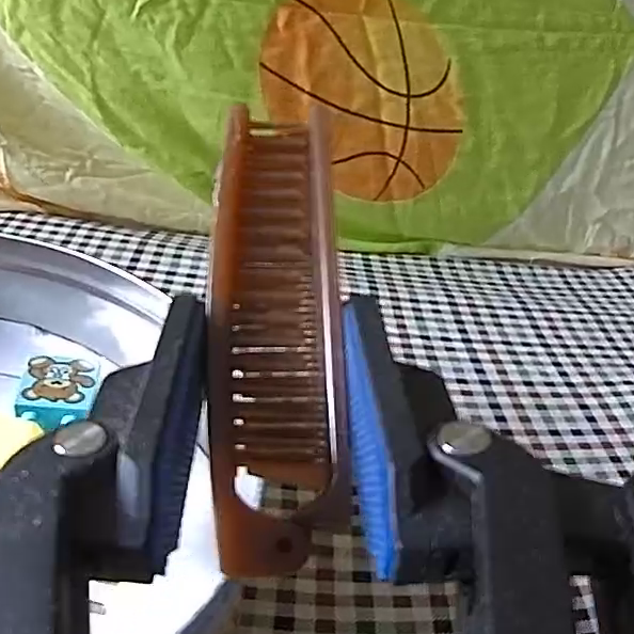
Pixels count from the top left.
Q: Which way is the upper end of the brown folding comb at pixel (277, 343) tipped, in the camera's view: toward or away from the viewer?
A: Away.
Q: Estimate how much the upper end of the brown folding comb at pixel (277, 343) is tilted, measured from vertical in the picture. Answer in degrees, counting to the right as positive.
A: 1
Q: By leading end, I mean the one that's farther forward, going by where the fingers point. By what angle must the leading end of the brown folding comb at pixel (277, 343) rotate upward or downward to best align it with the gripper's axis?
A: Turn it down by 40°.
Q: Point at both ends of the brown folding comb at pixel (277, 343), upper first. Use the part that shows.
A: (280, 105) and (273, 578)
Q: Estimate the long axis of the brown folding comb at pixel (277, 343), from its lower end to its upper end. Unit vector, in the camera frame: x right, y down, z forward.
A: (-0.01, -0.94, 0.34)
